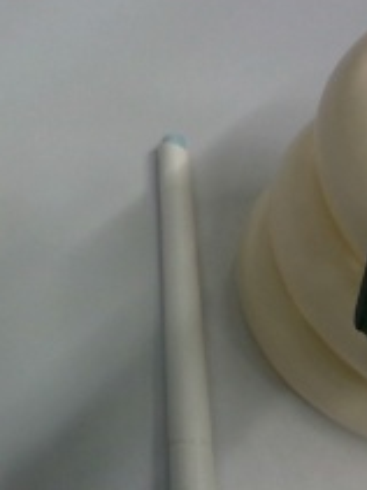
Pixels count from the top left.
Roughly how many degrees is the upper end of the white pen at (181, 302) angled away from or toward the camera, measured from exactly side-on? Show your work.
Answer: Ends: upper (171, 135); lower (193, 489)
Axis, lower to upper (right, down, forward): [-0.05, -0.90, 0.44]
Result: 22° away
